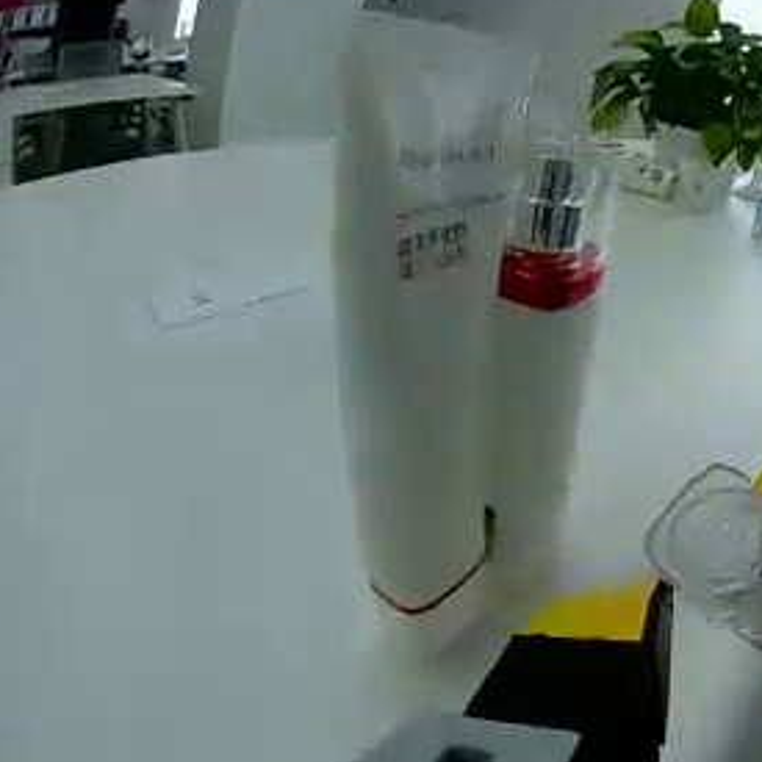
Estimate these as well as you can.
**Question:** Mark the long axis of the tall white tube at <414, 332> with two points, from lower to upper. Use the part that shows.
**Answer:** <434, 644> and <456, 22>

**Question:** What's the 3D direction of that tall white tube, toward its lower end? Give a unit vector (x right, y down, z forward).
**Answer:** [0.01, 0.87, 0.49]

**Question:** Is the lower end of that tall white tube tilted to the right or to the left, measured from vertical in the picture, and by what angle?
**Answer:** Left by 2 deg.

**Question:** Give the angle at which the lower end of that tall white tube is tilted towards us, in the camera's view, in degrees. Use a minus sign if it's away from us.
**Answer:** -33

